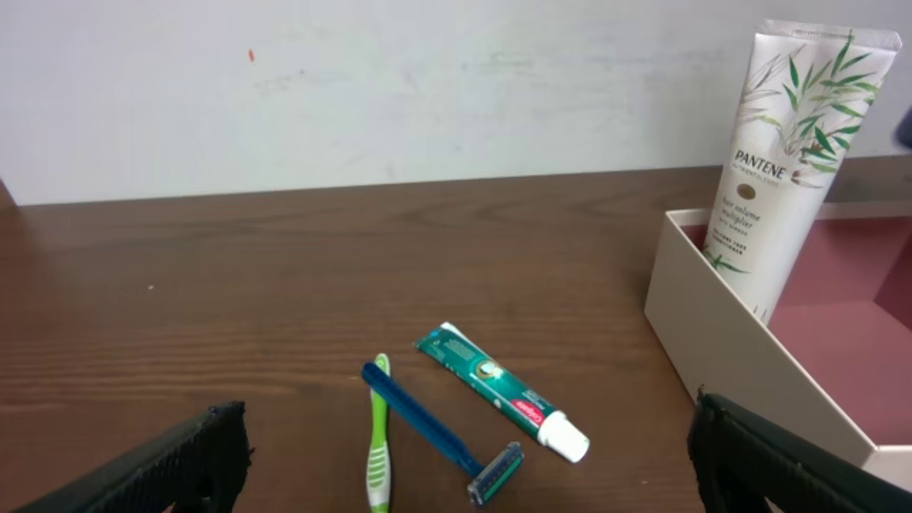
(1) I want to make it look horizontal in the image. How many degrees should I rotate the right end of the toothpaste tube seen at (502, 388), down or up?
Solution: Turn it 38° up
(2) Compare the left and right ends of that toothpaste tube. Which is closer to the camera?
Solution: Right
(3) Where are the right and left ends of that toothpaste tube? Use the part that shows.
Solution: (584, 453) and (427, 329)
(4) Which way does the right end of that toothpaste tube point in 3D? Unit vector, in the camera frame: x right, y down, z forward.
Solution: x=0.63, y=0.36, z=-0.68
